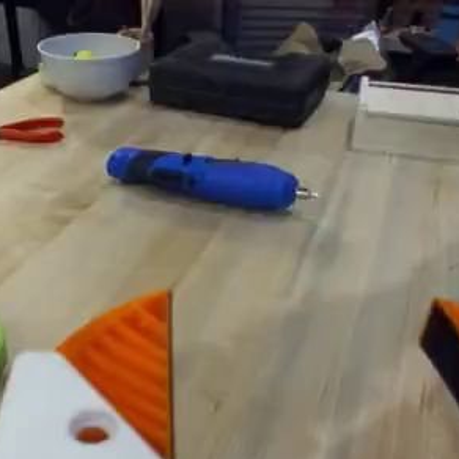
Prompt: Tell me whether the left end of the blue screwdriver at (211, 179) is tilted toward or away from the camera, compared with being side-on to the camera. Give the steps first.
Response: Ends: left (107, 162); right (316, 196)
Axis, right to left (right, down, forward): x=-0.95, y=-0.19, z=0.24
Result: away

